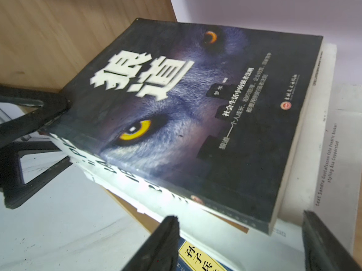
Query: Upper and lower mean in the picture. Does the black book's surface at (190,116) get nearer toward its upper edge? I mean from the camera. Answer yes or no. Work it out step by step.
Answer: Normal (right, down, forward): [-0.36, -0.52, -0.77]
Result: no
